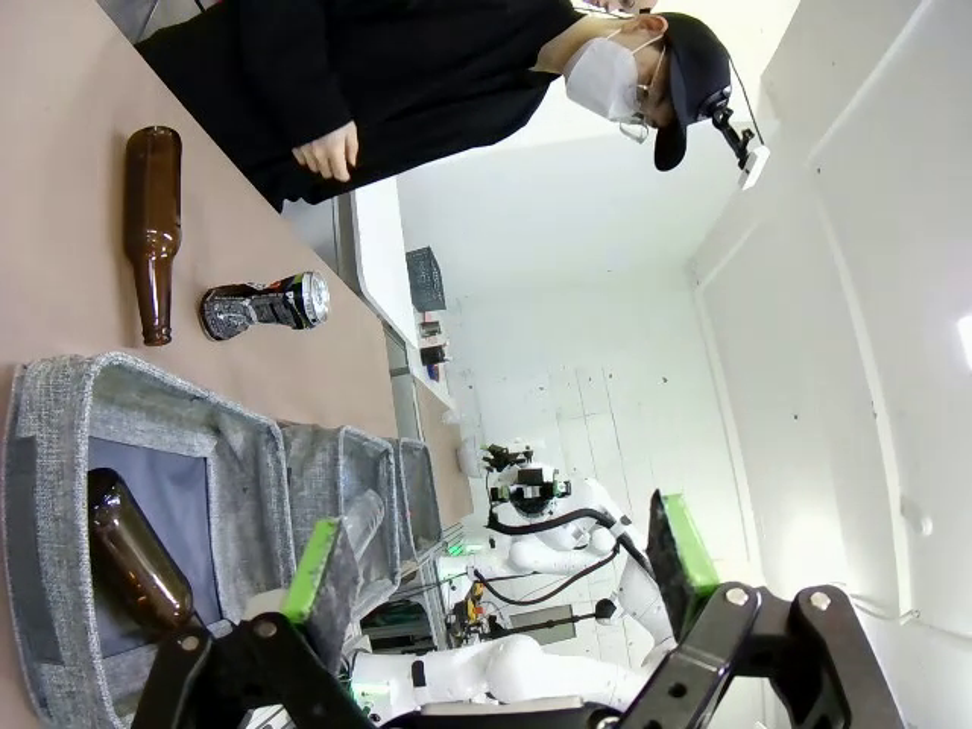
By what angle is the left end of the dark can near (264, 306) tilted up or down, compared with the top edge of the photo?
7 degrees down
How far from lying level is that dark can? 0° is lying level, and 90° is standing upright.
85 degrees
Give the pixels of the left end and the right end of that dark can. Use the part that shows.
(199, 314) and (329, 298)
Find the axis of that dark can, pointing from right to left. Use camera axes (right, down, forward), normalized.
(-1.00, 0.08, 0.04)
